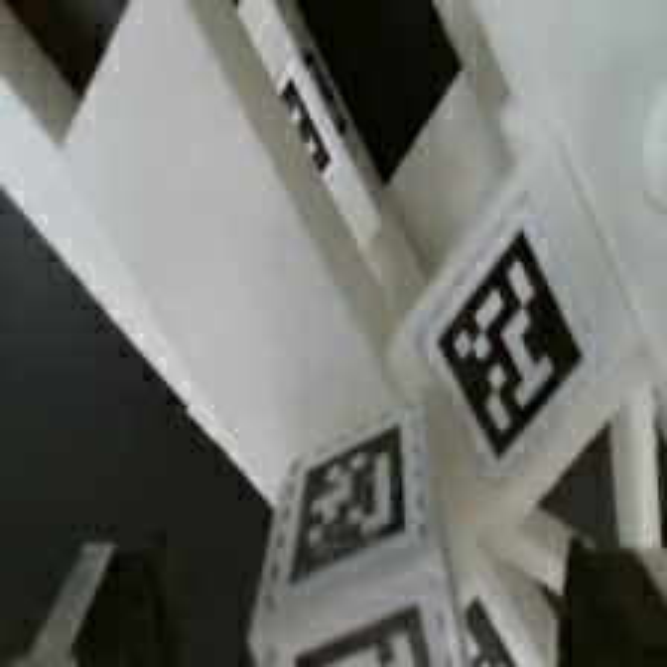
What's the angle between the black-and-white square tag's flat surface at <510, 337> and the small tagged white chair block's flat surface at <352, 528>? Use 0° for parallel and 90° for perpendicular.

89 deg.

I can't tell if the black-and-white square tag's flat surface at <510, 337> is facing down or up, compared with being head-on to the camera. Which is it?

Down.

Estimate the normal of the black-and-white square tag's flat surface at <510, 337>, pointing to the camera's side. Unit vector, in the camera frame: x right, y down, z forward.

[-0.09, 0.37, -0.92]

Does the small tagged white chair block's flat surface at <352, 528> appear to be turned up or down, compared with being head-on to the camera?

Up.

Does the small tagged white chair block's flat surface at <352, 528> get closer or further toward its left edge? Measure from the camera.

Further.

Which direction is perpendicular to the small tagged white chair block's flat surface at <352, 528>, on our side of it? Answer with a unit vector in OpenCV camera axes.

[-0.33, -0.88, -0.34]

